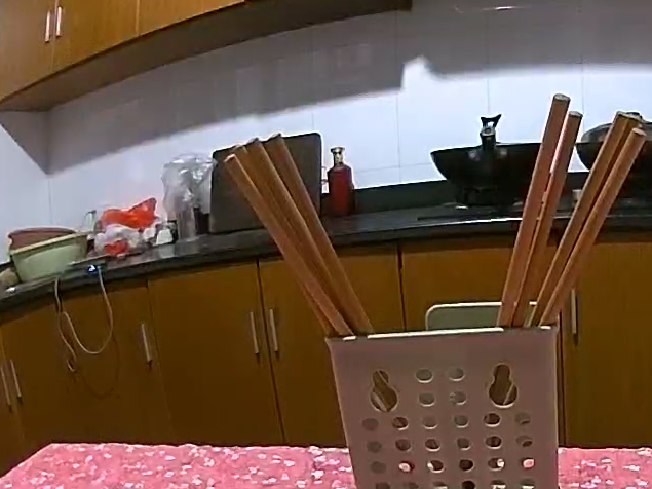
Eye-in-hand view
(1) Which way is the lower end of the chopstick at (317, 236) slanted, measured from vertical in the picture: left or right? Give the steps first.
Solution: Ends: lower (365, 335); upper (273, 135)
Result: Right.
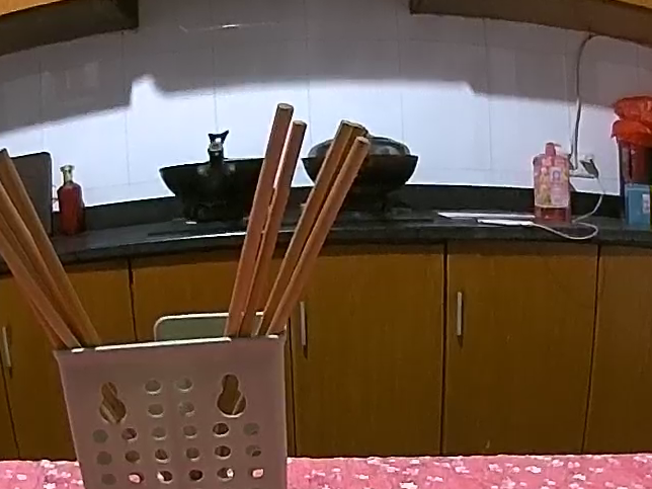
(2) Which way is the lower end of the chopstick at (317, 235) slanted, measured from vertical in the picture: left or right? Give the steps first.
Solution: Ends: lower (272, 336); upper (364, 135)
Result: Left.
